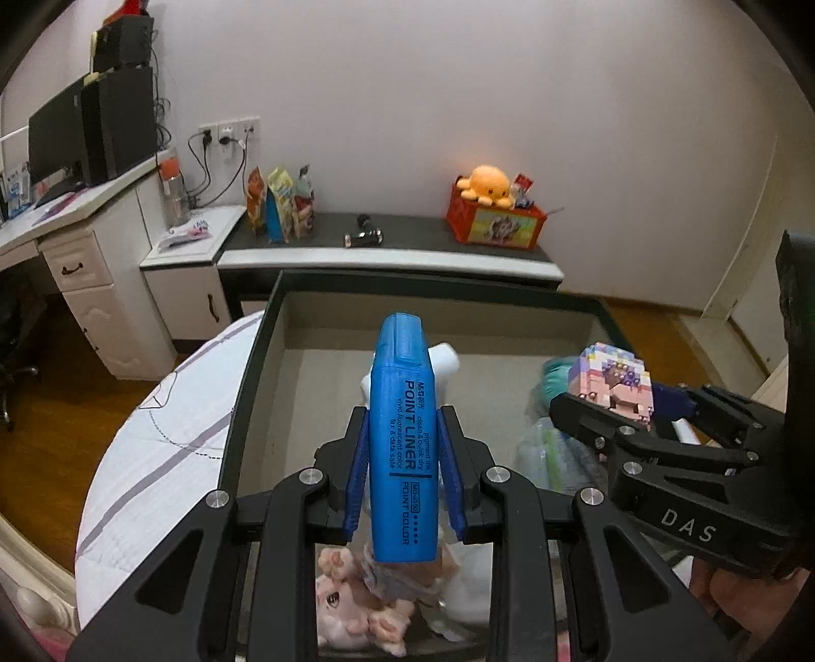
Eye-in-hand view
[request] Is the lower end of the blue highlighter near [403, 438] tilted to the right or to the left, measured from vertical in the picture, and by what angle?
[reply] To the right by 2°.
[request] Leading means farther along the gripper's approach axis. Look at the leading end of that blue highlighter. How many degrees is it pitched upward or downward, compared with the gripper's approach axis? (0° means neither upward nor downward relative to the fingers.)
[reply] Upward by 45°.
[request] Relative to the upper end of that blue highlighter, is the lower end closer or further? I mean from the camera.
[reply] Closer.
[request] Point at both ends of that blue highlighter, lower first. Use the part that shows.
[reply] [406, 562] and [399, 312]
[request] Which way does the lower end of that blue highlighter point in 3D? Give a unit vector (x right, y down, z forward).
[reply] x=0.04, y=0.87, z=-0.50
